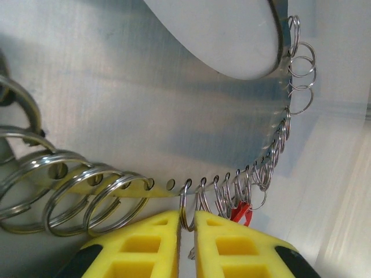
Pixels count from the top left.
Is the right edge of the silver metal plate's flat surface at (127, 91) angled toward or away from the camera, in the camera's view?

away

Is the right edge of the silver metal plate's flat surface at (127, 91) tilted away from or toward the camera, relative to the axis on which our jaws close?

away

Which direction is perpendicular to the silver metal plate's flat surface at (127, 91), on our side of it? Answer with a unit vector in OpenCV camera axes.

[0.72, 0.21, -0.66]

